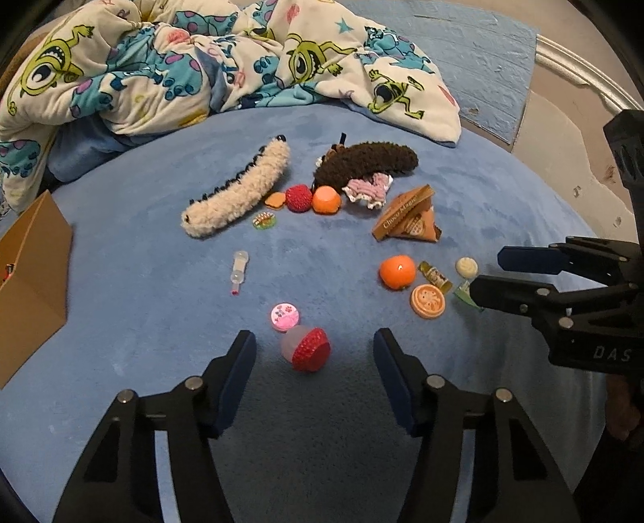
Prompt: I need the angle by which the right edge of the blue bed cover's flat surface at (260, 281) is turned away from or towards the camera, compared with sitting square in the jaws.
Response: towards by 2°

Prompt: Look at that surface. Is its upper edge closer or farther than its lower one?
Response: farther

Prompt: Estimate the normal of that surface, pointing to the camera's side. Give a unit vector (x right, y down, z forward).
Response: (0.01, -0.64, -0.77)

